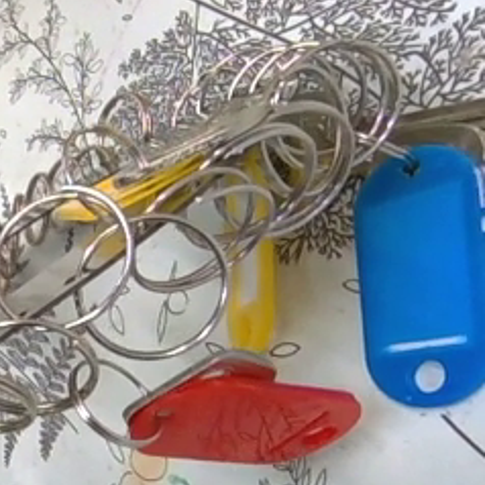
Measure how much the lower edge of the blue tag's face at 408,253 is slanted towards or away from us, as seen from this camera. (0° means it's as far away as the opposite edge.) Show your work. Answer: Normal (right, down, forward): x=-0.62, y=-0.17, z=-0.77
Result: 11 degrees towards.
